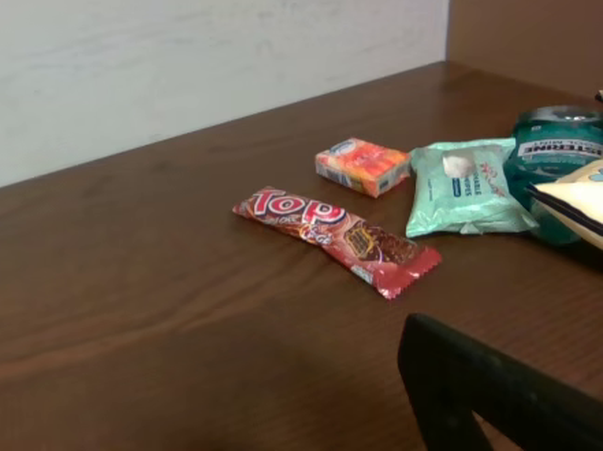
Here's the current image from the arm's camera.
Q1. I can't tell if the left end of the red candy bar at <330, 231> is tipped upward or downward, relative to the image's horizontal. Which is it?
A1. up

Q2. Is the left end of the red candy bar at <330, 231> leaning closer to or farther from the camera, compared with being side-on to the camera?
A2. farther

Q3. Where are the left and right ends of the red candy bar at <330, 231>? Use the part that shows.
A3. <244, 187> and <427, 282>

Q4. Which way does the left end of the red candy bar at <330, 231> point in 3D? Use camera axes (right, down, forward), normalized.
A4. x=-0.72, y=-0.41, z=0.56

